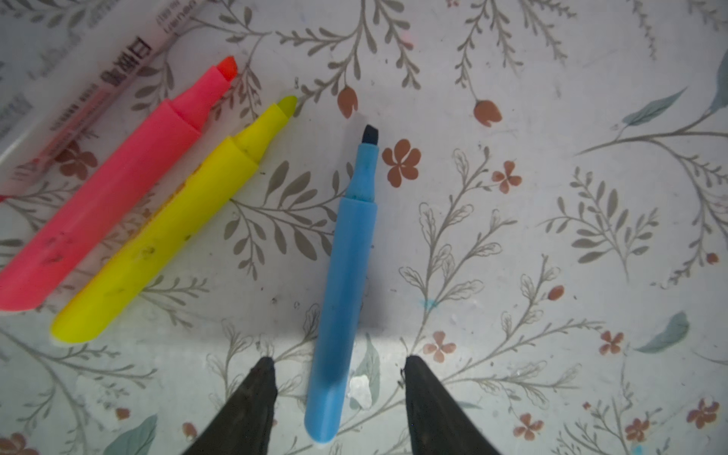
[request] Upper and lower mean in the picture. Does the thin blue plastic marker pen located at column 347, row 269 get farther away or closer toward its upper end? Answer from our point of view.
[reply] closer
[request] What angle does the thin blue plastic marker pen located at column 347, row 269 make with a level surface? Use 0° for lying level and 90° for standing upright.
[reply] 2 deg
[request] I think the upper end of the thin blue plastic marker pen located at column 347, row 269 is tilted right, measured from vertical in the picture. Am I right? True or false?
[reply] true
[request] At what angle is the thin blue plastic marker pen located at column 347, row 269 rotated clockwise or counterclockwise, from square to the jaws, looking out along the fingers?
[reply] clockwise by 11 deg
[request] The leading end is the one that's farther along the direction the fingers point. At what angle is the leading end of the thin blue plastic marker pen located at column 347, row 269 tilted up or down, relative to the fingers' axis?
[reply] up by 69 deg
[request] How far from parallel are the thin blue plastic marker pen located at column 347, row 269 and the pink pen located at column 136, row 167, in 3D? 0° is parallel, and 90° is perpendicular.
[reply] 37 deg
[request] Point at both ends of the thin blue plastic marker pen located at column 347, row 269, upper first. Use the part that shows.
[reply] column 371, row 125 and column 317, row 442
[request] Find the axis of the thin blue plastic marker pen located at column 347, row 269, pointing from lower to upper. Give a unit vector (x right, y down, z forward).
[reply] (0.18, -0.98, -0.10)
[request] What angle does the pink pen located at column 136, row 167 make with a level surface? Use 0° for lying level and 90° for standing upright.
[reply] 2 deg
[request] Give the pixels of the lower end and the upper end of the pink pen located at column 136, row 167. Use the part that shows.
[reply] column 3, row 311 and column 235, row 61
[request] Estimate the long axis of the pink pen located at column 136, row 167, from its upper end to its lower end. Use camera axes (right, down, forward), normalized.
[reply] (-0.73, 0.69, -0.02)
